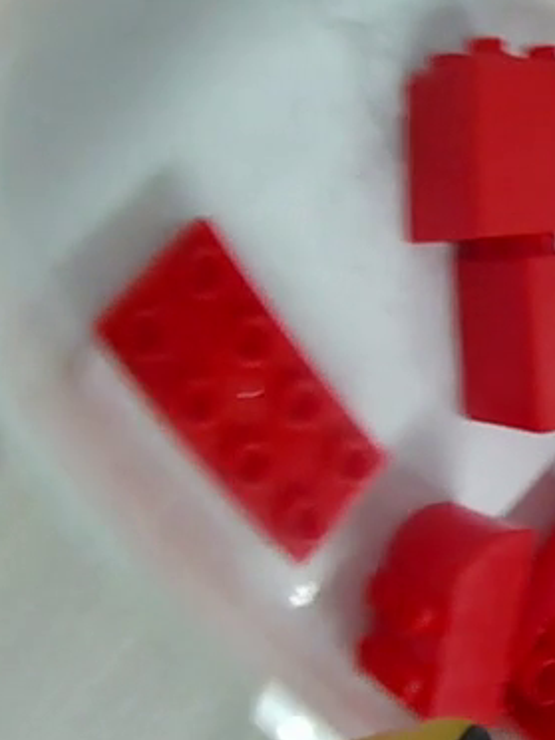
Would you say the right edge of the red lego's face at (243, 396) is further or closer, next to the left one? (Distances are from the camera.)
Further
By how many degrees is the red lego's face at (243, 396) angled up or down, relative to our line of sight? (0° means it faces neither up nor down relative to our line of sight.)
Down by 5°
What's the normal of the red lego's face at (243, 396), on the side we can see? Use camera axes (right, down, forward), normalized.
[0.33, 0.05, -0.94]
